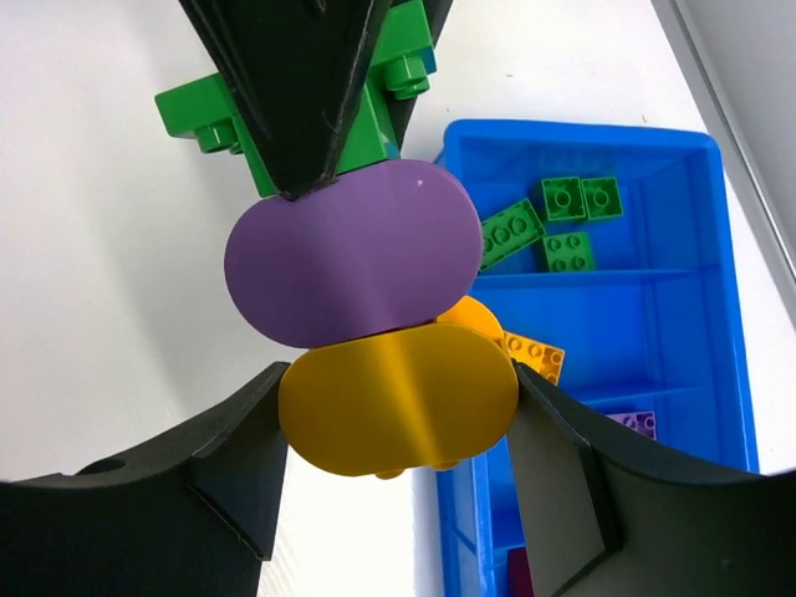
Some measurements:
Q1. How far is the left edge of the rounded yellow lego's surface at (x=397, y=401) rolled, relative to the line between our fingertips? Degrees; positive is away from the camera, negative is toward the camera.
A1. 3

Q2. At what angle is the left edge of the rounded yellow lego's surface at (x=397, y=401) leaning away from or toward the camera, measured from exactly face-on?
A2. 4° away

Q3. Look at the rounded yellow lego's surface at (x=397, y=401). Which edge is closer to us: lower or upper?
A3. upper

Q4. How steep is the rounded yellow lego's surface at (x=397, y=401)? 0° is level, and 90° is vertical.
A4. 26°

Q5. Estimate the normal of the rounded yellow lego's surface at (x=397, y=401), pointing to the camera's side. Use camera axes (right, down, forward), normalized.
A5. [-0.06, 0.23, -0.97]

